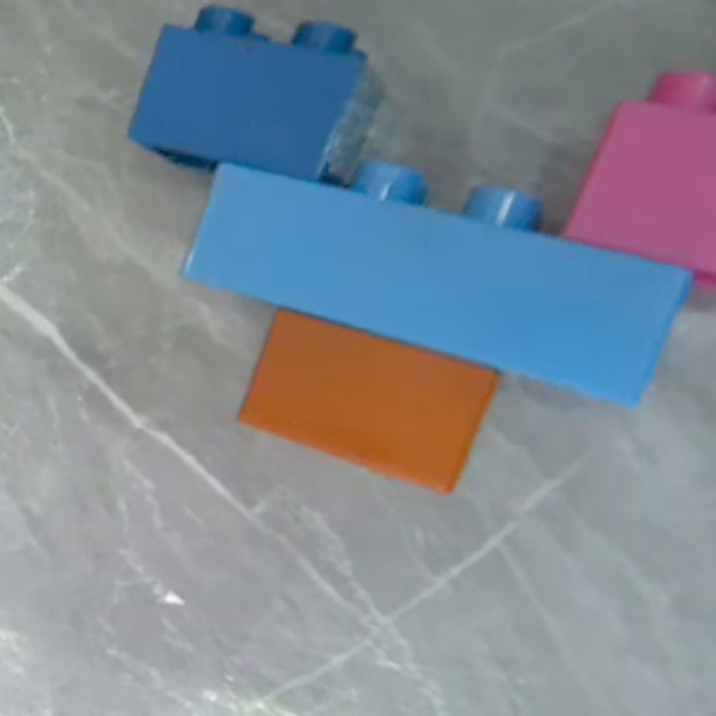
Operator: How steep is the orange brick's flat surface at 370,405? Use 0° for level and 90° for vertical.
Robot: 2 deg
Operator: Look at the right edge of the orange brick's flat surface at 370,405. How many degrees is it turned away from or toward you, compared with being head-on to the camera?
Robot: toward me by 4 deg
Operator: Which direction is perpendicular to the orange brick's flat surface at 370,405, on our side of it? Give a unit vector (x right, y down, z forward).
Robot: (-0.08, -0.04, -1.00)
